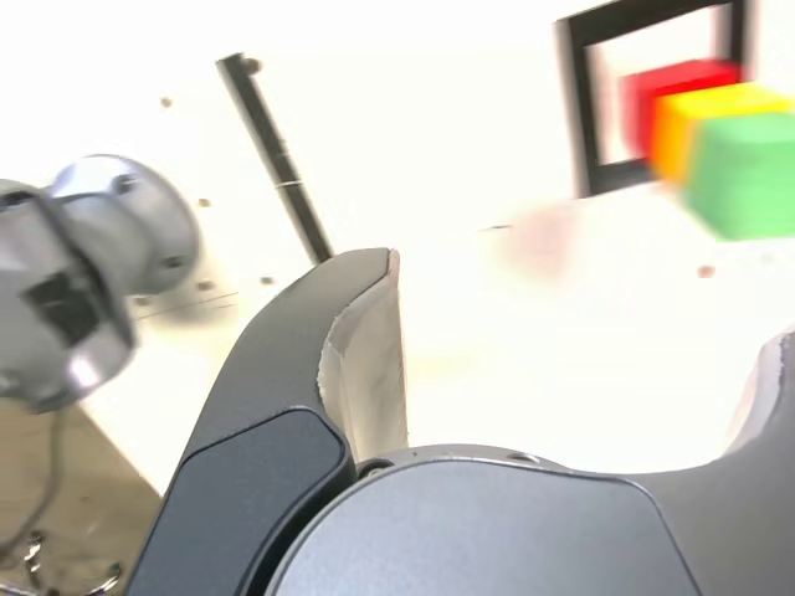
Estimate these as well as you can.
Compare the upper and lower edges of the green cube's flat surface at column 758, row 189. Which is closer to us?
The upper edge
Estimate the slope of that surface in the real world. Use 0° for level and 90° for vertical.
13°
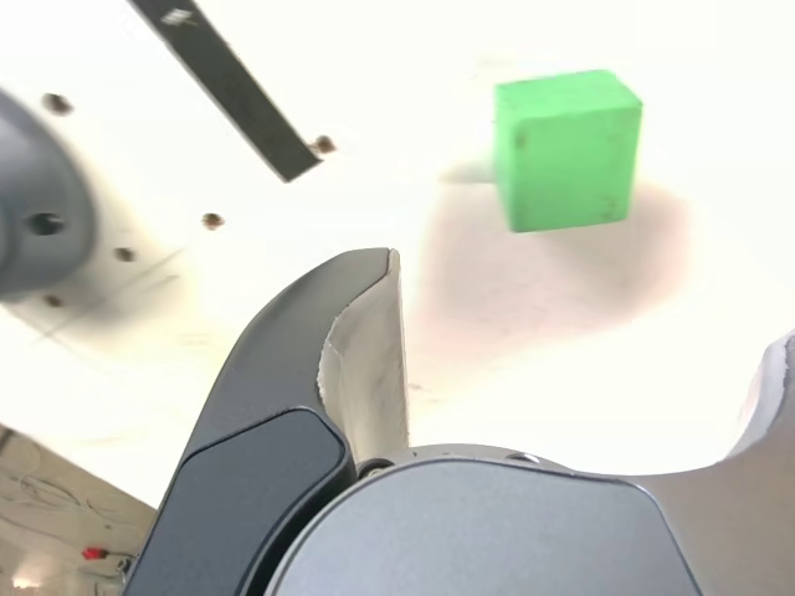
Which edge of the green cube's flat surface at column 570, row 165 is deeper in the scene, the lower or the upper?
The lower edge
